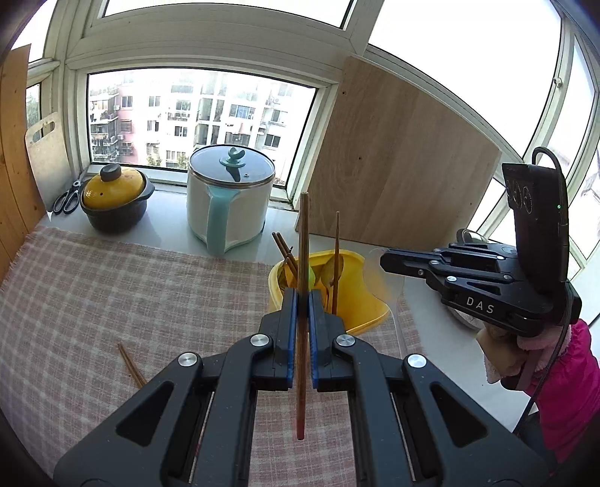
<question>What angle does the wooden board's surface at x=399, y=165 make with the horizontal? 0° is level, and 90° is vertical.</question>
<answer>81 deg</answer>
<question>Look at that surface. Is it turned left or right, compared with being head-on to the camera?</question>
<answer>right</answer>
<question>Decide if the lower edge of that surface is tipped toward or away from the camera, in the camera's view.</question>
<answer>away</answer>
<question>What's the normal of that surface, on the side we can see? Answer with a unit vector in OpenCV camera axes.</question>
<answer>(0.11, 0.58, -0.81)</answer>
